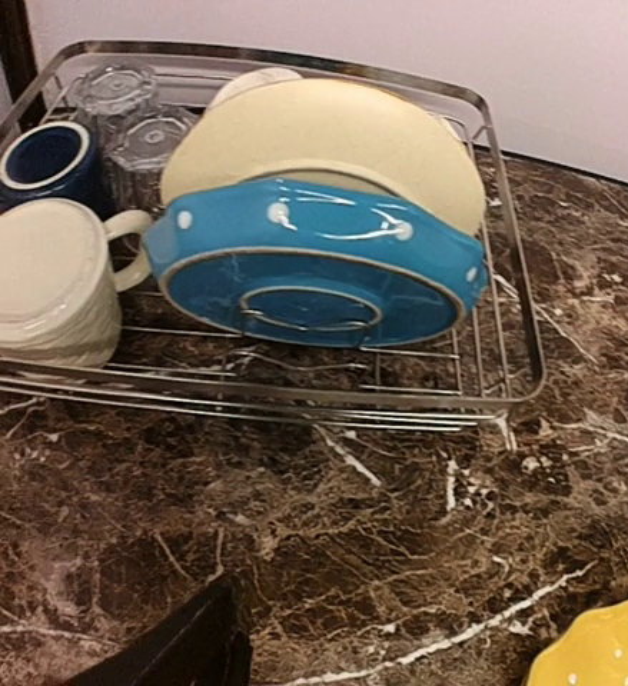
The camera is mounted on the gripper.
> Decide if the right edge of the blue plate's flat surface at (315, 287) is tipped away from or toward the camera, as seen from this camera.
toward the camera
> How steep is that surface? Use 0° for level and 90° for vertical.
76 deg
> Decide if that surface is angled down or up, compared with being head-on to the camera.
down
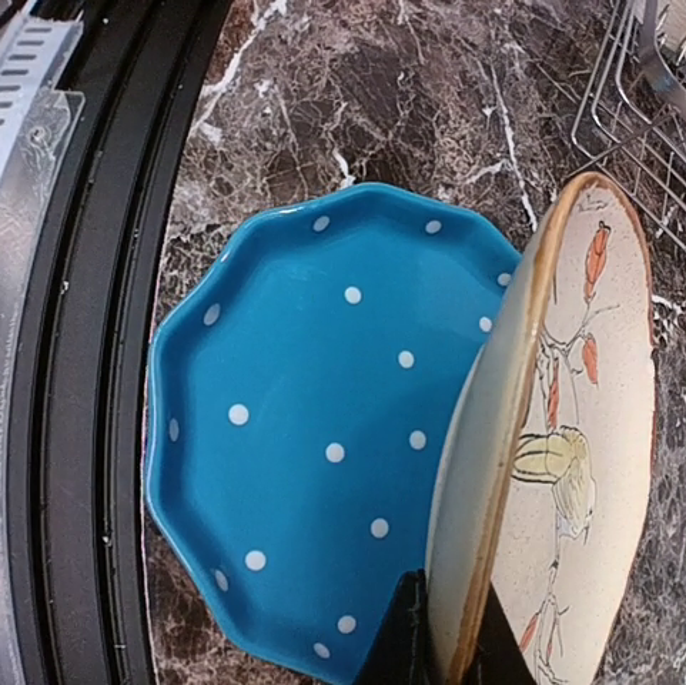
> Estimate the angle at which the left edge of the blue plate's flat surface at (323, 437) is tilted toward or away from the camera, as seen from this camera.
toward the camera by 17 deg
